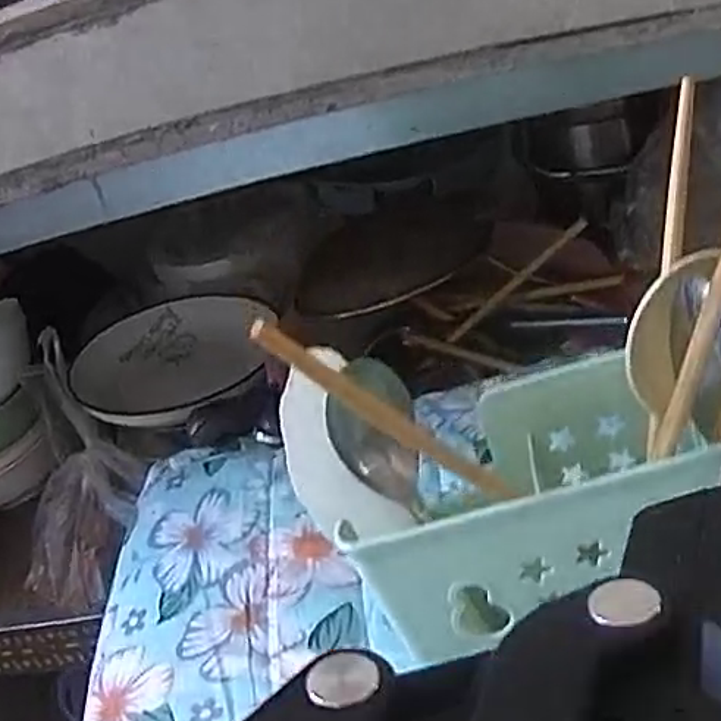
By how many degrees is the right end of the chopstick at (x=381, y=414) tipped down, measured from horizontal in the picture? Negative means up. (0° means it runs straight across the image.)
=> 33
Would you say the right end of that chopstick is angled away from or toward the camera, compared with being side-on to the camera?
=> Away
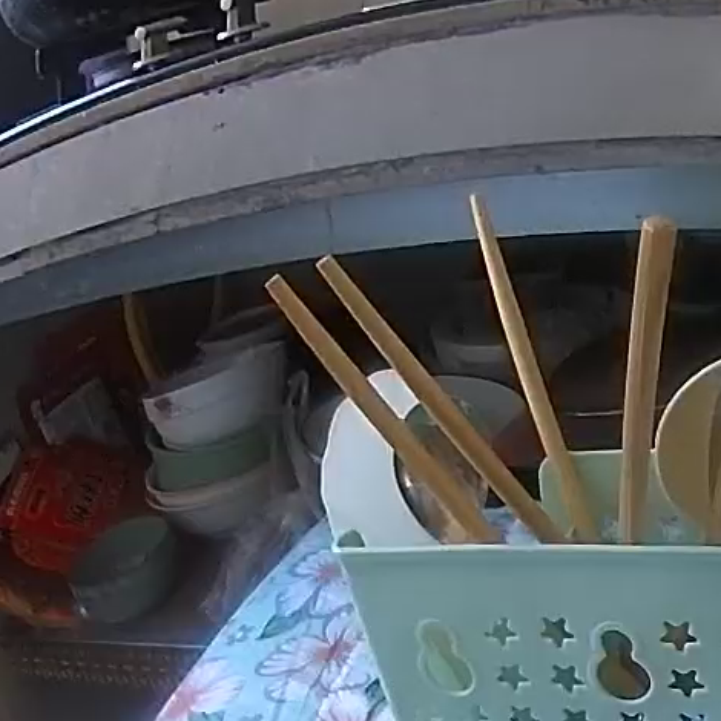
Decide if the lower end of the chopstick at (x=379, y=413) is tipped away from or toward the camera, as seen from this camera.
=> Away
